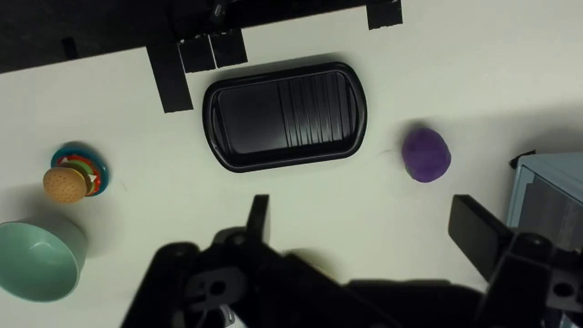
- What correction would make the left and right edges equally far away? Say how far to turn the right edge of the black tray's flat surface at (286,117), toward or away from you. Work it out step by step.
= Normal (right, down, forward): x=-0.04, y=0.38, z=-0.93
Result: Turn it away from me by 3°.
